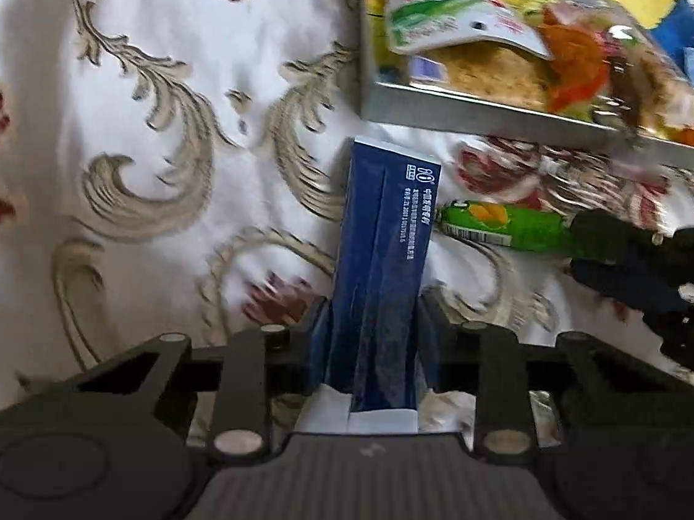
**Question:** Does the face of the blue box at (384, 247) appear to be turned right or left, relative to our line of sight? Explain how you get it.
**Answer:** Normal (right, down, forward): [0.24, -0.33, -0.91]
Result: right

